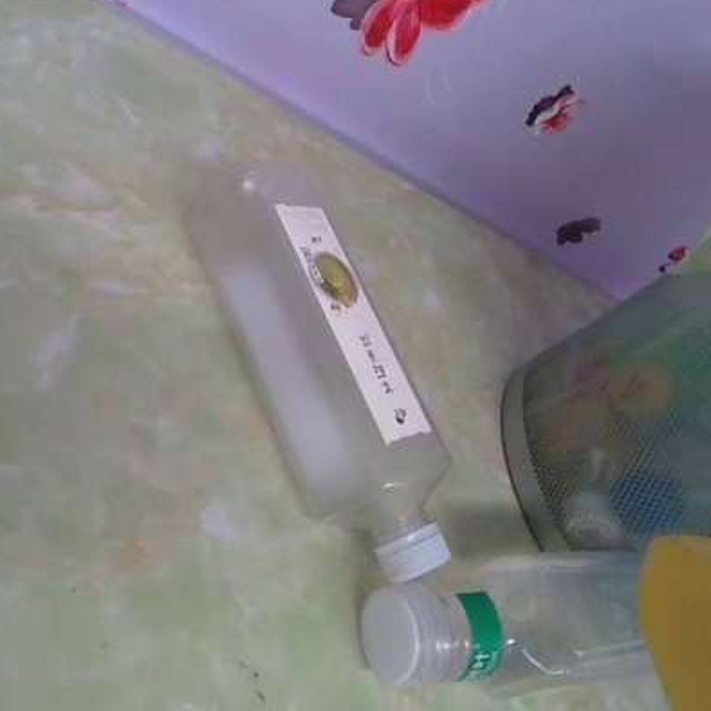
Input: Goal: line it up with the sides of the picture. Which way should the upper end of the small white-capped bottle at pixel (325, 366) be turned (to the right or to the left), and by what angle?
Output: turn it 22° to the right
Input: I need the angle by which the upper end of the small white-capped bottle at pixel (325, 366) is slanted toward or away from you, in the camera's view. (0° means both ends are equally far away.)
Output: 13° away from me
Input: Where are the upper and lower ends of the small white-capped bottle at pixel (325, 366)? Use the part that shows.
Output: (244, 165) and (410, 579)
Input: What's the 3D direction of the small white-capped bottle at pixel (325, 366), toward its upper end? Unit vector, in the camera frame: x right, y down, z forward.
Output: x=-0.37, y=-0.91, z=0.20
